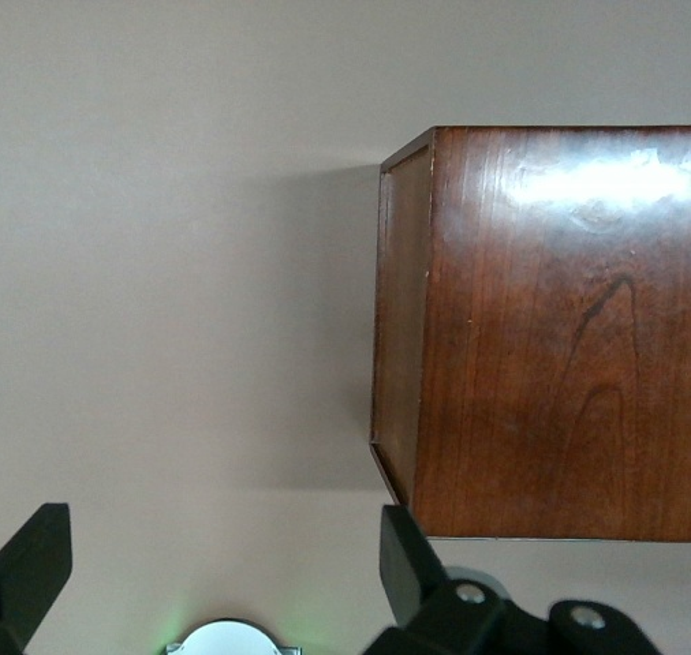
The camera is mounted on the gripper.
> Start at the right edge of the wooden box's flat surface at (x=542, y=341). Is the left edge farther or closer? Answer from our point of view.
Closer.
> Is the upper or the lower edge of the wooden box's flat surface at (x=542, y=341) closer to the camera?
The upper edge.
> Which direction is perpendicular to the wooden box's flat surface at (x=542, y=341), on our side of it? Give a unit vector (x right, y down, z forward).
x=0.12, y=0.15, z=-0.98
